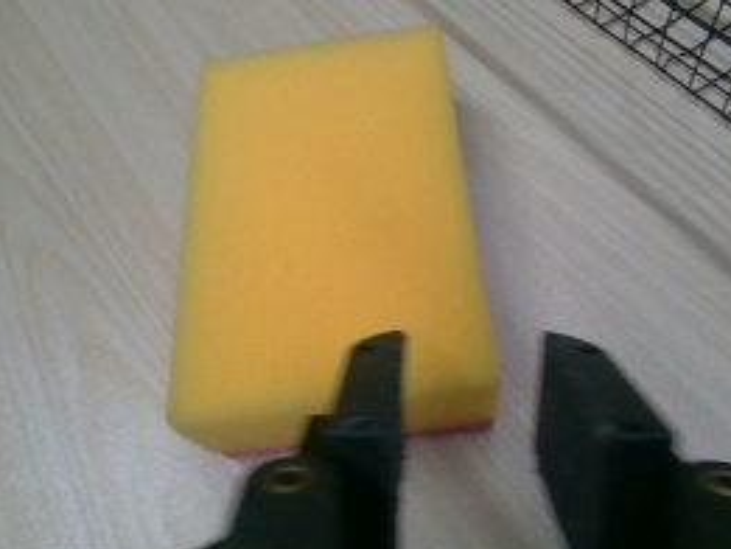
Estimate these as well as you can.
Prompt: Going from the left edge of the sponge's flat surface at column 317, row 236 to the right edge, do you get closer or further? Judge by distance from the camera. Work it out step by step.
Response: Normal (right, down, forward): (-0.17, -0.49, -0.86)
Result: closer

